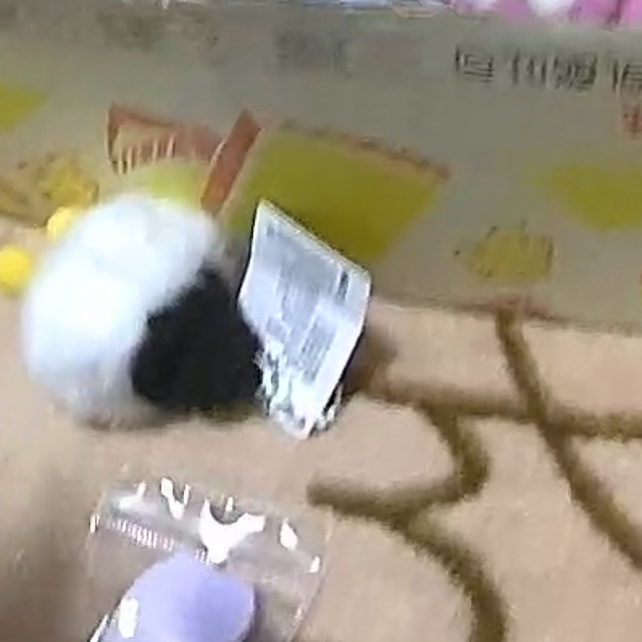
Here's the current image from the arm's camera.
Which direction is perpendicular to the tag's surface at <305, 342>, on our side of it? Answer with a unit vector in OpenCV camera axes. [-0.68, 0.08, -0.73]
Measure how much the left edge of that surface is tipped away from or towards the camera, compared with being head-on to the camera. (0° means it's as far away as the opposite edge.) 44° away
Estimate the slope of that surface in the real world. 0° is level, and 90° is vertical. 46°
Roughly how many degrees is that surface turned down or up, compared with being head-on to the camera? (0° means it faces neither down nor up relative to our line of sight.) 7° down
